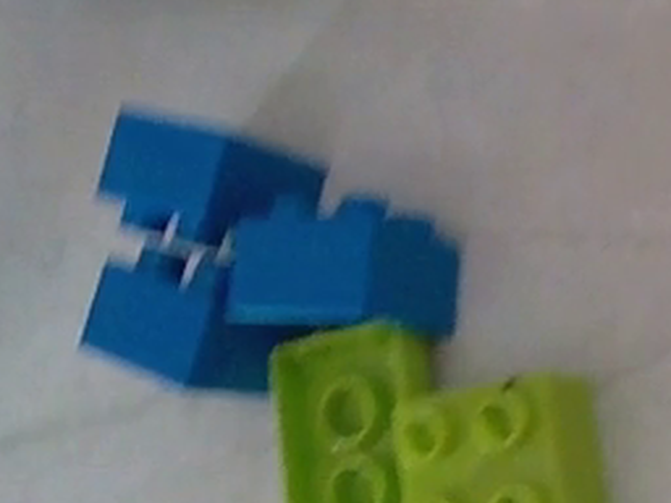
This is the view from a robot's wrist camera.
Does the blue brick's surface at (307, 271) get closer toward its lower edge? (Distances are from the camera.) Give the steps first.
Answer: Normal (right, down, forward): x=-0.60, y=-0.19, z=-0.78
Result: yes
